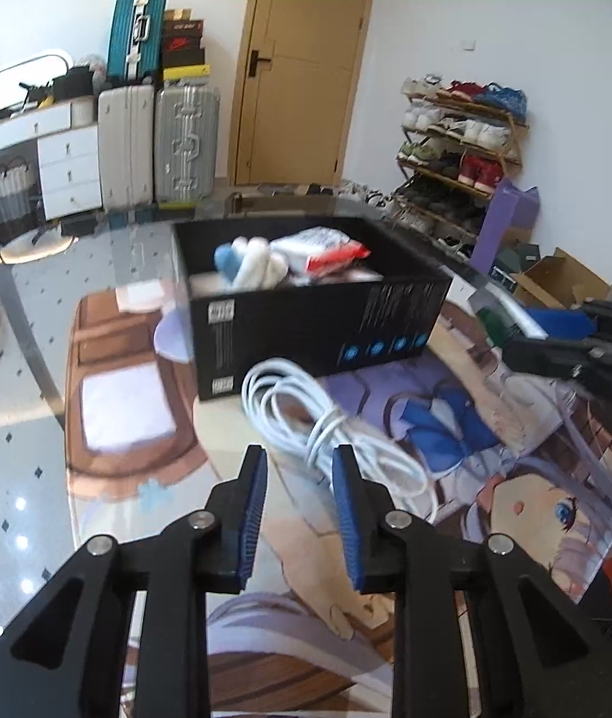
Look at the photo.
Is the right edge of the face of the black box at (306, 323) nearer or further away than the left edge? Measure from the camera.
further away
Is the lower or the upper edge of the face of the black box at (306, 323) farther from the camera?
the lower edge
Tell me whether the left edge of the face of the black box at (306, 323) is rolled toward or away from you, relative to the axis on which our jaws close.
toward me
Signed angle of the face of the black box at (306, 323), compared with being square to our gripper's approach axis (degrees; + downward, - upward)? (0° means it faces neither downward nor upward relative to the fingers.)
30
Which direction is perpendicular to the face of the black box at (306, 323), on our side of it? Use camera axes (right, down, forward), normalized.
[0.42, 0.63, -0.65]
